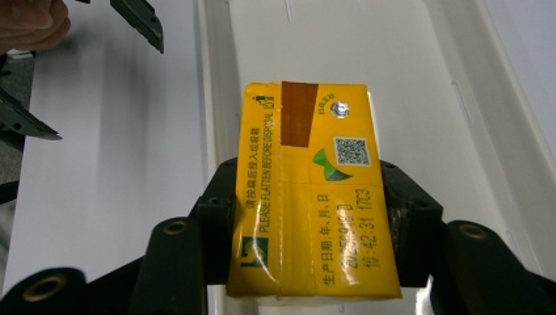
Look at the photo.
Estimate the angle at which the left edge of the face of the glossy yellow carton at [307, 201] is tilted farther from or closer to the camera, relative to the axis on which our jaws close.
Farther by 1 degree.

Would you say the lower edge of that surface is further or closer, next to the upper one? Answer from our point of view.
Closer.

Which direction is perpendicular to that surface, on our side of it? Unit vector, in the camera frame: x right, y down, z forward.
[-0.01, -0.41, -0.91]

